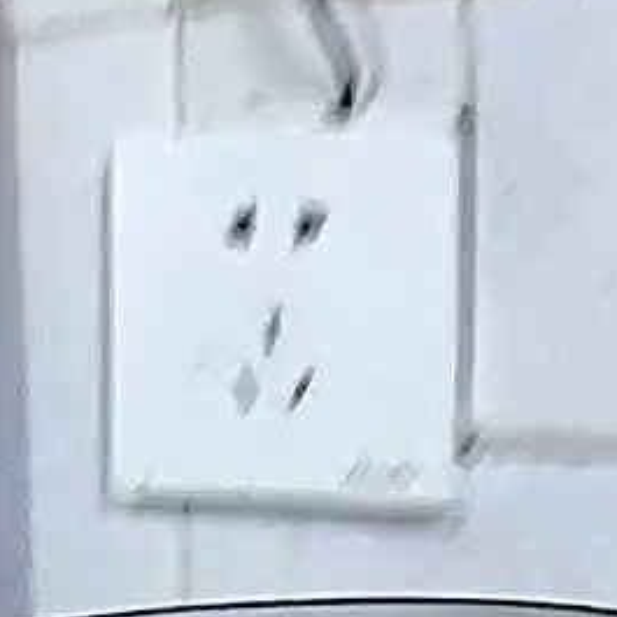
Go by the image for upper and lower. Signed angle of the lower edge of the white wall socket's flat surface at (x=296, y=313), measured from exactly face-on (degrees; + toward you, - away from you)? 7
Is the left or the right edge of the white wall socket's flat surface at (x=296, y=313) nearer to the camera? The right edge
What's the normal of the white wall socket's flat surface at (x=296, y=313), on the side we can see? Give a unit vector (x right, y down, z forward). (-0.45, -0.12, -0.89)
